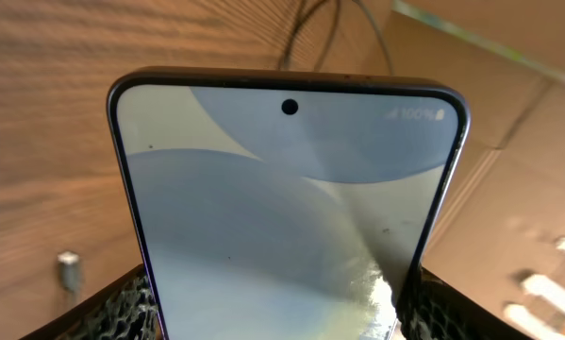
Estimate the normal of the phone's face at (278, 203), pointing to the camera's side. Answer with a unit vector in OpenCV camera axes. (-0.01, 0.45, -0.89)
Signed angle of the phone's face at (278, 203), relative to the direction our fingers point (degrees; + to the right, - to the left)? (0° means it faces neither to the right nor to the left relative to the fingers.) 0
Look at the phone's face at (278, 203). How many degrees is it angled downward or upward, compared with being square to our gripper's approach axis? 0 deg
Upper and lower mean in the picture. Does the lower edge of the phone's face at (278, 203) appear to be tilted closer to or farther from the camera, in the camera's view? farther from the camera
